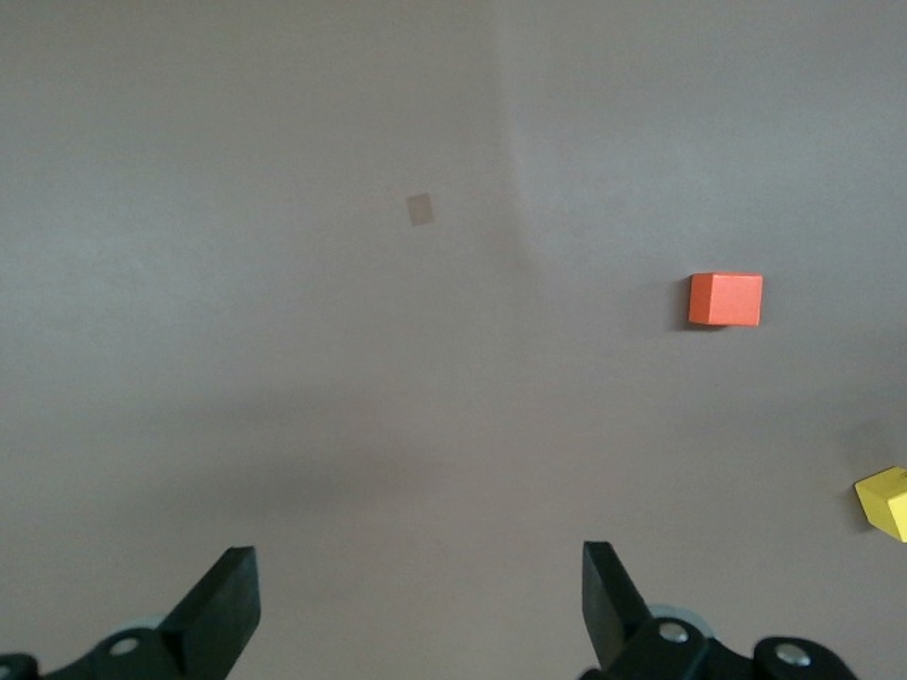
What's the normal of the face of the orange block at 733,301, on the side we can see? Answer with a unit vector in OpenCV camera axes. (-0.03, 0.05, -1.00)
